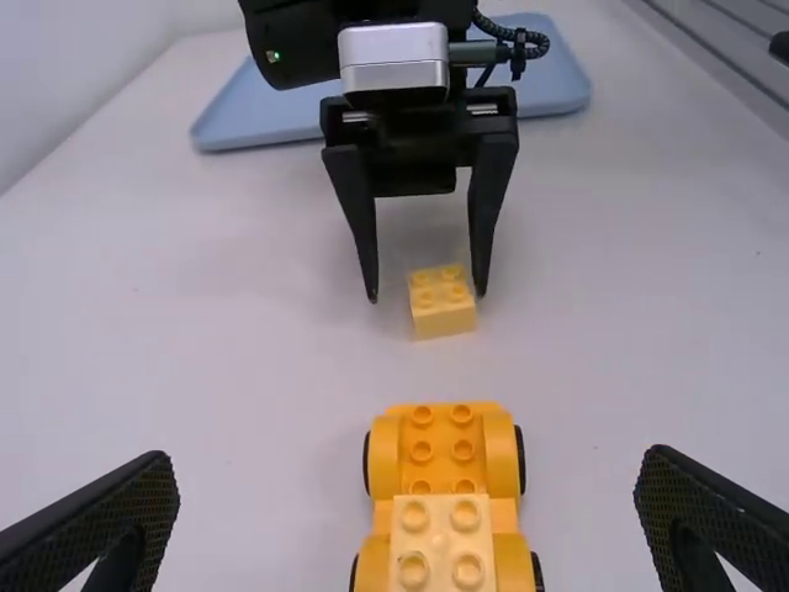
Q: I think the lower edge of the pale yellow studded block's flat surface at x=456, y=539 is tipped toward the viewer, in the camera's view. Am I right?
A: yep
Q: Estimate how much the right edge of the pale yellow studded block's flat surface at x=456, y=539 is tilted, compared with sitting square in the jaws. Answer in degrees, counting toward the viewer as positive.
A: 8
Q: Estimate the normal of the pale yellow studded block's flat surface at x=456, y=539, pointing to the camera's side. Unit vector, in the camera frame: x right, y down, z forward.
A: (-0.15, -0.74, -0.66)
